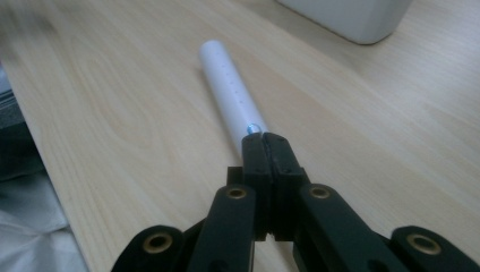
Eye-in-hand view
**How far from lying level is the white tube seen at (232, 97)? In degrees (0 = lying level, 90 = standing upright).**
0°

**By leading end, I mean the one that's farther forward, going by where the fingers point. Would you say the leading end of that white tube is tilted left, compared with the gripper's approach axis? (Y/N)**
Y

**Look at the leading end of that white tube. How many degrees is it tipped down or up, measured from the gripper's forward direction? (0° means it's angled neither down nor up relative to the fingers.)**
38° up

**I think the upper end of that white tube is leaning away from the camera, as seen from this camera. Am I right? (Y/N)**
Y

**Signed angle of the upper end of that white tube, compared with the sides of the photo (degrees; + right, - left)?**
-26

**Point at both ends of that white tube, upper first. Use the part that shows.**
(205, 43) and (257, 147)

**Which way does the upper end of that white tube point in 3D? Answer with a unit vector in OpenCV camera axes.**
[-0.36, -0.77, 0.53]

